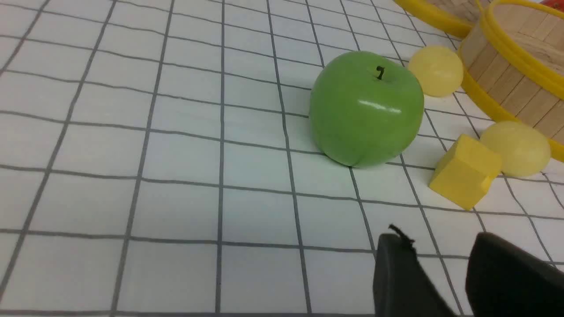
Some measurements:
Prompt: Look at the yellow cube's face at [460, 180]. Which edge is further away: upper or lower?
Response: Lower

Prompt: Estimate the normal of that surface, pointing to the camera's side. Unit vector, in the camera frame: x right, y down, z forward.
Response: (-0.47, 0.53, -0.71)

